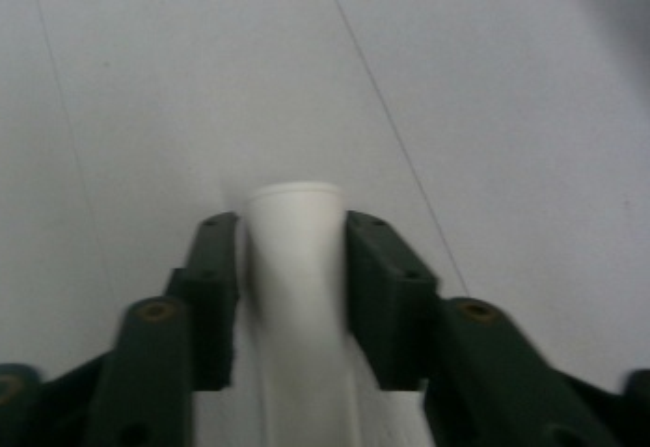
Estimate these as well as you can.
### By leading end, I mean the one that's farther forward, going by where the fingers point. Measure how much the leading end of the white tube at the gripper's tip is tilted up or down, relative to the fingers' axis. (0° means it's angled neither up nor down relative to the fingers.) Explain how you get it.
Ends: upper 293,183; lower 310,446
Axis, lower to upper (right, down, forward): x=-0.07, y=-0.99, z=0.12
Fingers: x=-0.17, y=-0.31, z=0.94
Result: up by 64°

